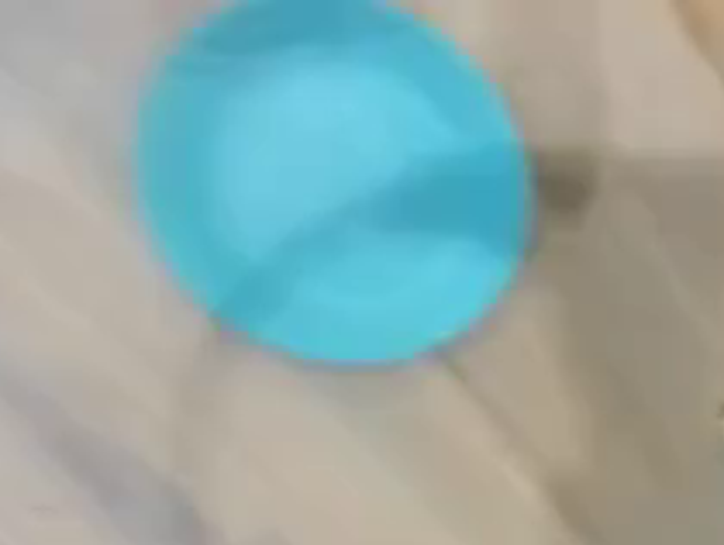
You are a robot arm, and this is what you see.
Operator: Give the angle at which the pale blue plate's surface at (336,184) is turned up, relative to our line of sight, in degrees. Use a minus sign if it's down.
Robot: -2
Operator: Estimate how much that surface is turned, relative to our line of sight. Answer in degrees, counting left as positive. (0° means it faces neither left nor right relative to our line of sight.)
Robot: 4
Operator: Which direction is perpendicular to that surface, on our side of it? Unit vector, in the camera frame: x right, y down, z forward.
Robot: x=-0.05, y=0.09, z=-0.99
